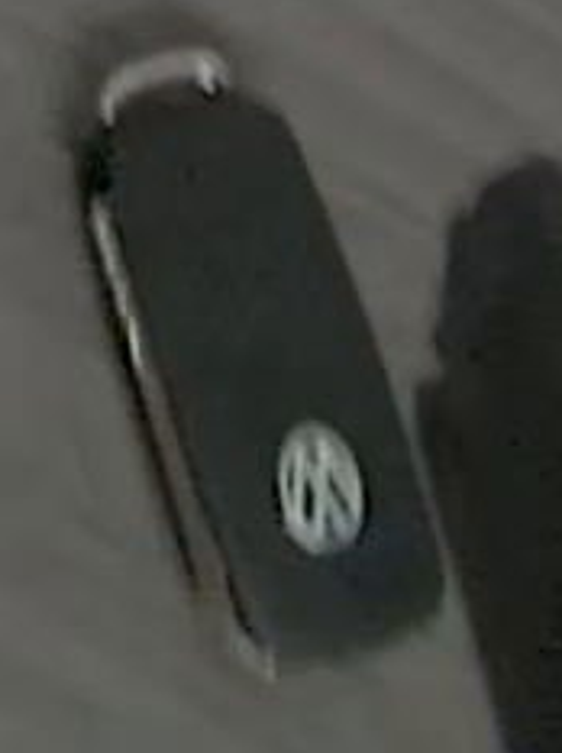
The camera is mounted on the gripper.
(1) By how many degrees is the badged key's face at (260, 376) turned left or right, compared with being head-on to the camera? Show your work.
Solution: Normal (right, down, forward): [0.48, -0.12, -0.87]
Result: Right by 28 deg
